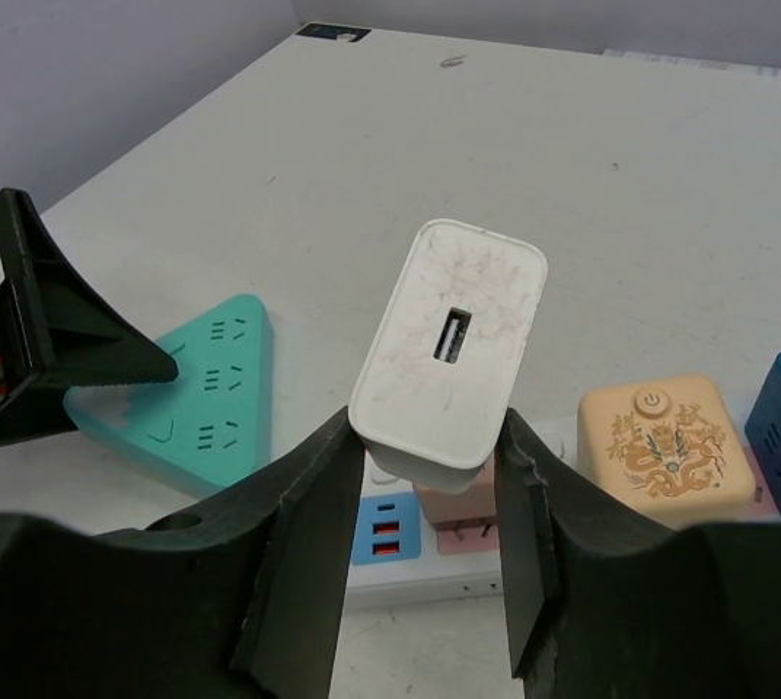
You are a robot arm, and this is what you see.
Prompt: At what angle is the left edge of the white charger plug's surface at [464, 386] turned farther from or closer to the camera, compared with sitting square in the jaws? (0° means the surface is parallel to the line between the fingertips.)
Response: 2 deg closer to the camera.

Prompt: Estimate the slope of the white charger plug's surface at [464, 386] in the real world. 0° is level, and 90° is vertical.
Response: 24 deg.

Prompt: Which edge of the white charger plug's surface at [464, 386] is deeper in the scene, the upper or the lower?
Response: The upper edge.

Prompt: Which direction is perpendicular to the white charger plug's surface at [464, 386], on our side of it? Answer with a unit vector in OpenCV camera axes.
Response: (-0.07, -0.31, -0.95)

